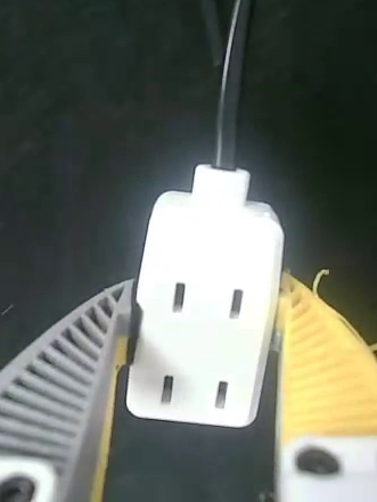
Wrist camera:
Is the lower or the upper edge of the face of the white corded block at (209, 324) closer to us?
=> Upper.
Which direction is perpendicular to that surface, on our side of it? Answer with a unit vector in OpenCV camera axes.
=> x=-0.03, y=0.25, z=-0.97
